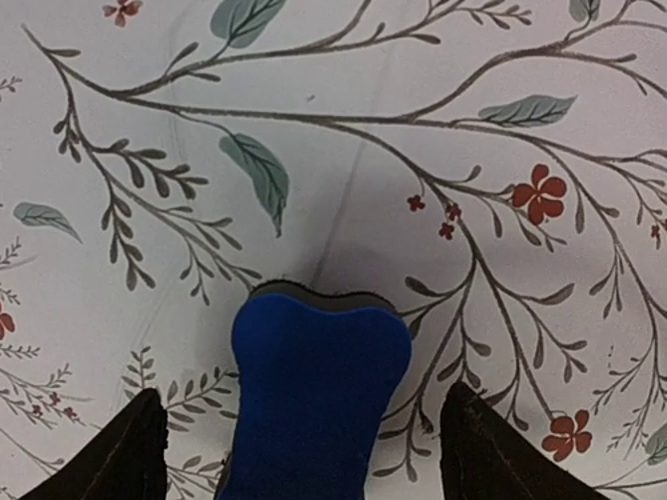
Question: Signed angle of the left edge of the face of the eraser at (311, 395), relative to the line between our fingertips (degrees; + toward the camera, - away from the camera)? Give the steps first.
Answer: Normal (right, down, forward): [0.01, 0.12, -0.99]
Line between the fingertips: [1.00, -0.03, 0.07]
Result: -3

